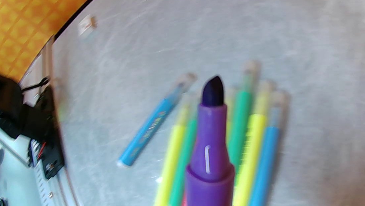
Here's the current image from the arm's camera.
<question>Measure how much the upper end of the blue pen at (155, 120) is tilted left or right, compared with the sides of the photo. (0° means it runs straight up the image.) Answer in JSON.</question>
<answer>{"direction": "right", "degrees": 37}</answer>
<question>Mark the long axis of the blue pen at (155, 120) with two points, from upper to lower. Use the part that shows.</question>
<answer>(192, 72) and (120, 167)</answer>
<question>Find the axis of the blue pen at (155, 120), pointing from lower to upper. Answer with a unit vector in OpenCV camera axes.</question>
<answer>[0.60, -0.79, 0.11]</answer>
